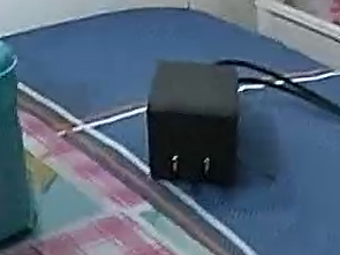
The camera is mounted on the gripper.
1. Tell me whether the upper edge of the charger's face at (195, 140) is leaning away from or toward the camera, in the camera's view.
Toward
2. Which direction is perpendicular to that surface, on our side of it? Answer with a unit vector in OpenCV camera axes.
(-0.02, 0.38, -0.92)
